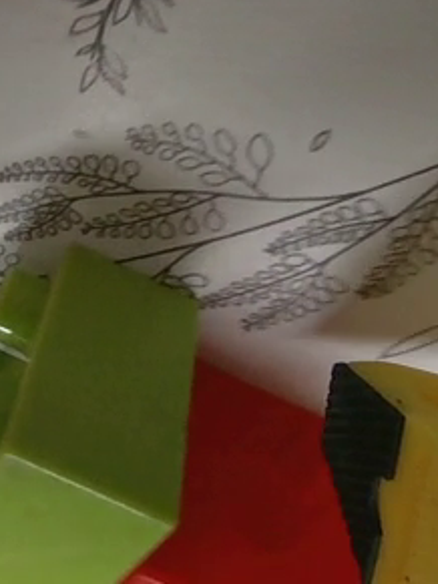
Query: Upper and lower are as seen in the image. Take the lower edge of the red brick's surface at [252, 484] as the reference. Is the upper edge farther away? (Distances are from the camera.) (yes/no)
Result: yes
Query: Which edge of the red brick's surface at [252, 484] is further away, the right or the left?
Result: the right edge
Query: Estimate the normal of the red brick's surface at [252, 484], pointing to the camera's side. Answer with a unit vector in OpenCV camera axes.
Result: x=0.50, y=-0.46, z=-0.73
